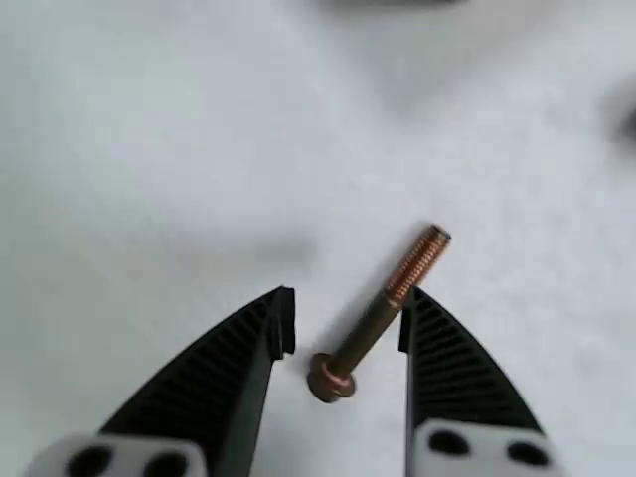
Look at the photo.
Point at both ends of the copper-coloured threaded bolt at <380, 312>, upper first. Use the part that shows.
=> <442, 228> and <317, 398>
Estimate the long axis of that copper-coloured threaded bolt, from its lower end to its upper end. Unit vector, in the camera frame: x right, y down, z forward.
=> (0.50, -0.80, -0.34)
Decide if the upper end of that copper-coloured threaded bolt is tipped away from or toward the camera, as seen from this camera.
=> toward
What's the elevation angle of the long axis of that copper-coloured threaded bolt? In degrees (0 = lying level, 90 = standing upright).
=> 1 deg
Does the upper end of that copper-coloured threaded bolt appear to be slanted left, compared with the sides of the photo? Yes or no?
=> no
